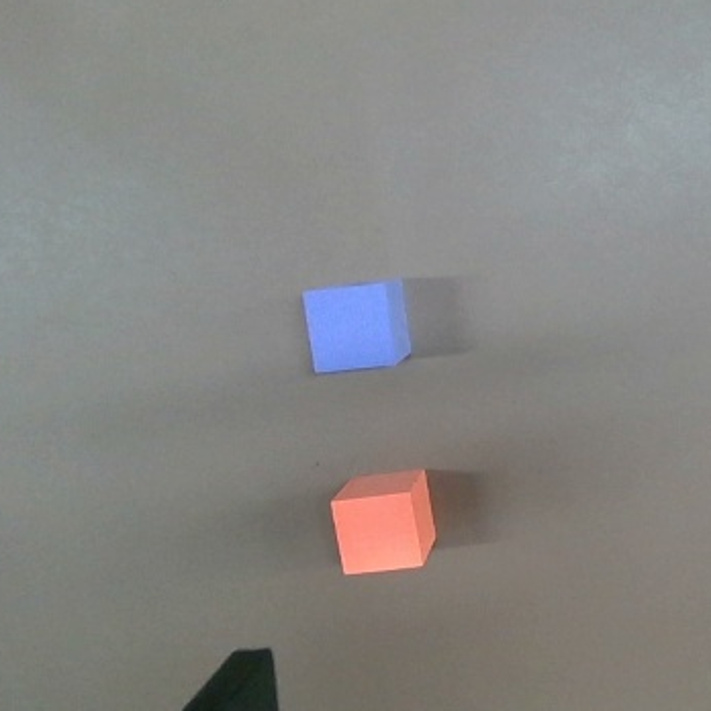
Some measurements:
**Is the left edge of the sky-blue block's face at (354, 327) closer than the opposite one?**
No

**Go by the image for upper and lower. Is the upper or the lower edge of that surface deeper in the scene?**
Lower

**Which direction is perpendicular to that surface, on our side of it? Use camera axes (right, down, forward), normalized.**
x=-0.29, y=0.19, z=-0.94

